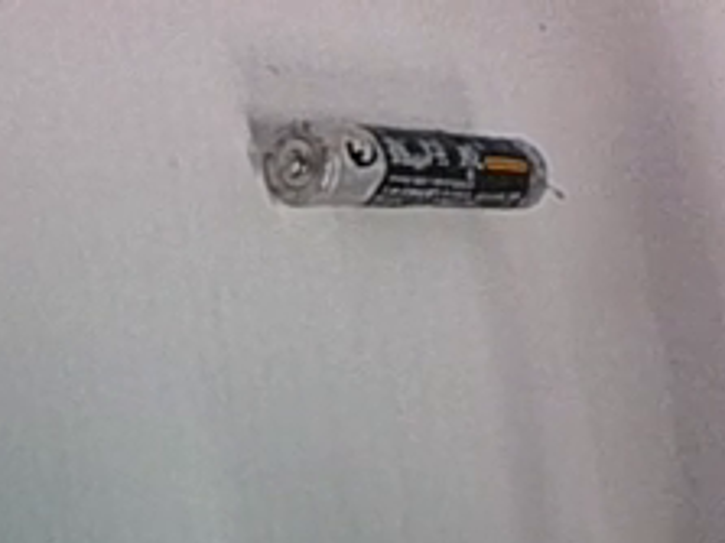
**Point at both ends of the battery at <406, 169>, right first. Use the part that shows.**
<548, 180> and <264, 164>

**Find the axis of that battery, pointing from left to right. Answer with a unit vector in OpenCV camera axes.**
x=0.73, y=-0.04, z=0.69

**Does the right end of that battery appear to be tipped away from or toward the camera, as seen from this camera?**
Away.

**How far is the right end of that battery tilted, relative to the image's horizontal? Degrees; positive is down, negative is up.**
3

